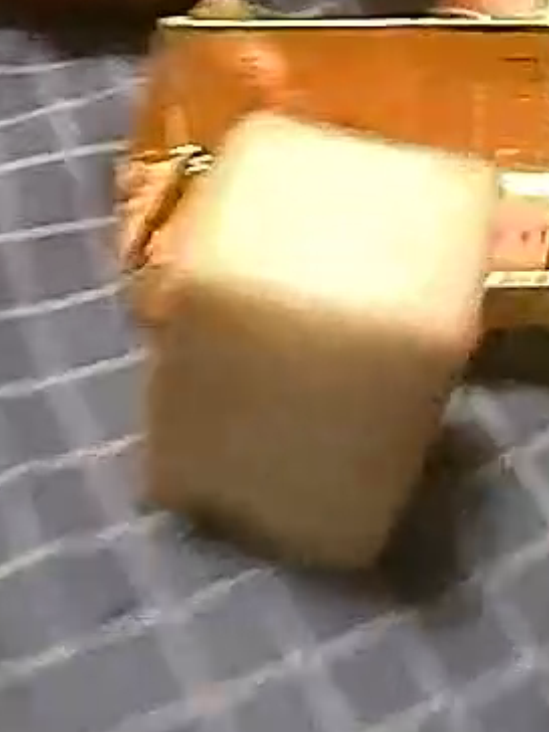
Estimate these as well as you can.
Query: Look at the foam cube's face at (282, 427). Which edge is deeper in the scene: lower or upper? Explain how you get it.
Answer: Normal (right, down, forward): [-0.32, 0.63, -0.71]
Result: Lower.
